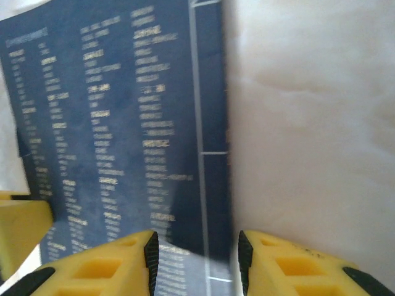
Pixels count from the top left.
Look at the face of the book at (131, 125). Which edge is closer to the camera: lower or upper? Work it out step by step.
Normal (right, down, forward): x=-0.42, y=0.18, z=-0.89
Result: The upper edge
